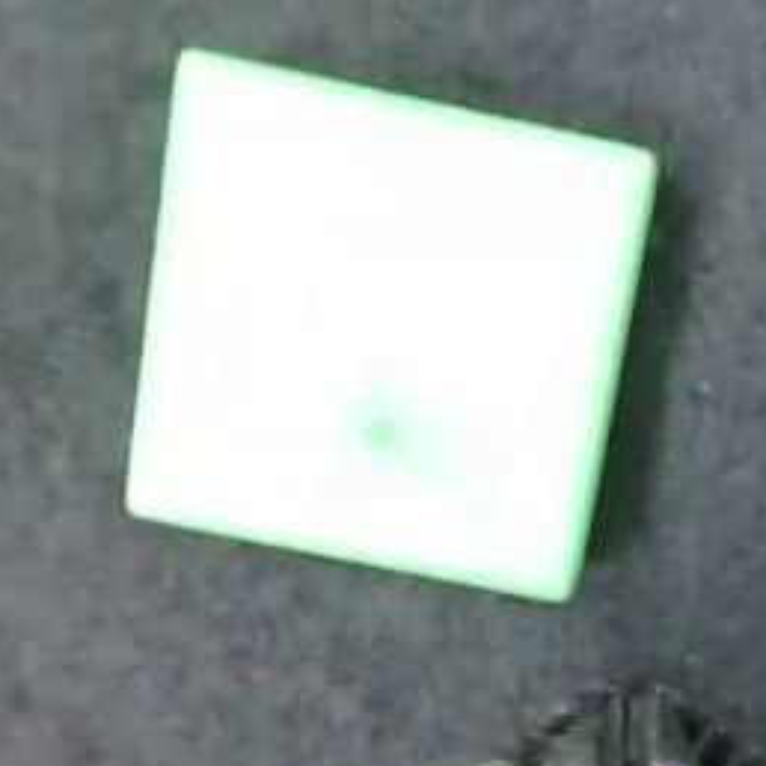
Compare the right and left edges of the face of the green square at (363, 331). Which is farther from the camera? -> The left edge.
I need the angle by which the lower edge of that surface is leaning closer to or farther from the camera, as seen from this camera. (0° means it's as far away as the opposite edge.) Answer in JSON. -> {"direction": "farther", "degrees": 2}
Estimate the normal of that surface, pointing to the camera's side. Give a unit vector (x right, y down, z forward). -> (-0.23, 0.07, -0.97)
